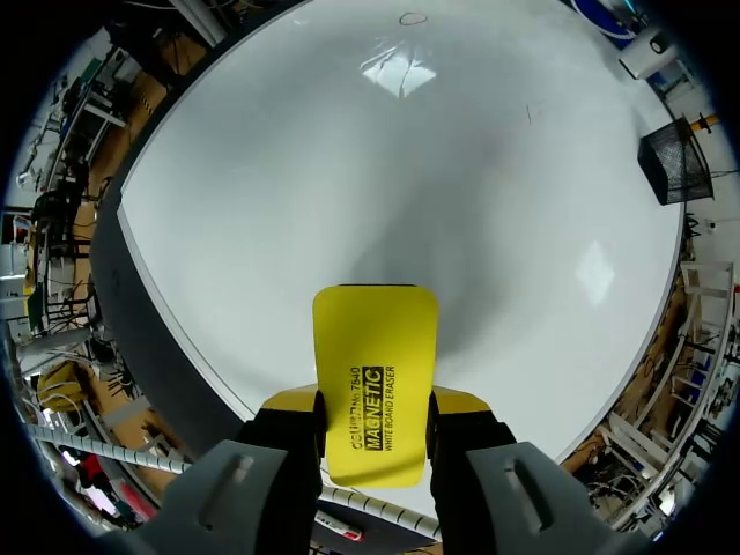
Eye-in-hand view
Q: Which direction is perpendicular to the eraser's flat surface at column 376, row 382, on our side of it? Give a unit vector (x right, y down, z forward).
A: [-0.05, -0.04, -1.00]
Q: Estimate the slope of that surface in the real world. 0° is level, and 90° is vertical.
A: 4 deg
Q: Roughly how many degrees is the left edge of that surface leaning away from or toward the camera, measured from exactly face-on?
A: 2 deg away from the camera
